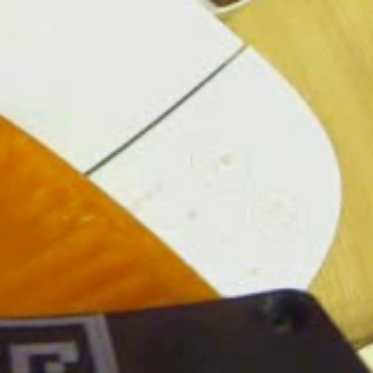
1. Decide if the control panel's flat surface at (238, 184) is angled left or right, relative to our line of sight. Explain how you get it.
Normal (right, down, forward): (0.32, -0.38, -0.87)
Result: right
